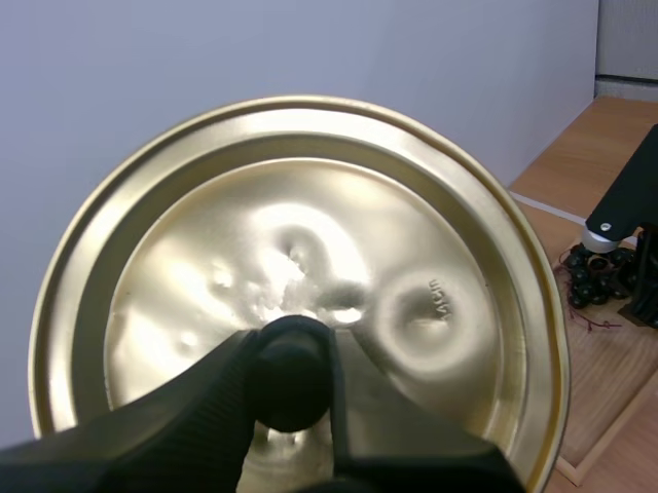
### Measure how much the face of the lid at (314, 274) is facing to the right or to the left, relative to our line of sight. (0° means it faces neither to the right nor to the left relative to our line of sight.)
Left by 7°.

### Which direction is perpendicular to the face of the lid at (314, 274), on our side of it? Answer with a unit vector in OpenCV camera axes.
x=-0.08, y=-0.07, z=-0.99

